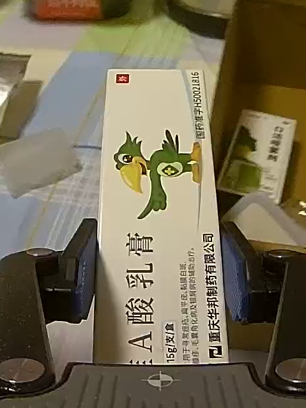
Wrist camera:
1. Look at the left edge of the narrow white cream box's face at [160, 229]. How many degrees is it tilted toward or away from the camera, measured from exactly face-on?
1 degree toward
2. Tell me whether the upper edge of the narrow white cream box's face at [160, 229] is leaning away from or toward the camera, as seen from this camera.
Away
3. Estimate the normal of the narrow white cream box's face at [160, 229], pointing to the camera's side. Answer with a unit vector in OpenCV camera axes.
(0.01, -0.45, -0.89)
